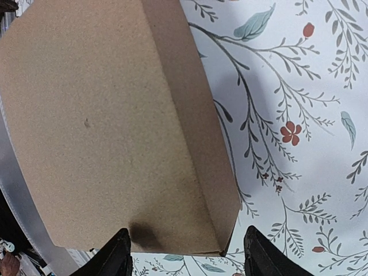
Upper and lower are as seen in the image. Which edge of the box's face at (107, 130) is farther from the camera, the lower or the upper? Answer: the lower edge
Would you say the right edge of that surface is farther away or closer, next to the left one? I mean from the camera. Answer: closer
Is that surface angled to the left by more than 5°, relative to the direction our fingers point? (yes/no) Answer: yes
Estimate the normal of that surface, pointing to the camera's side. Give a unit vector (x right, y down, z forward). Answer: (-0.31, 0.22, -0.93)
